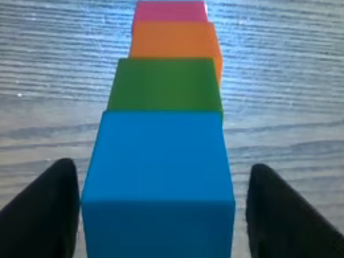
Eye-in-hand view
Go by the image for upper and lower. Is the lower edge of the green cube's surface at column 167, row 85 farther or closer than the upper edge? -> Closer
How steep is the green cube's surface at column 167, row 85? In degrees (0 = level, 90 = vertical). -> 83°
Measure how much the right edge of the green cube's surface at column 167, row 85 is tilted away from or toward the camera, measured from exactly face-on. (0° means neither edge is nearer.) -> 0°
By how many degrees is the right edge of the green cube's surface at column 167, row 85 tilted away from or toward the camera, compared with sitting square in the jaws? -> Toward by 1°
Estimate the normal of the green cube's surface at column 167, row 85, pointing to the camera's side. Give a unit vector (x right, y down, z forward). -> [0.01, -0.75, -0.66]
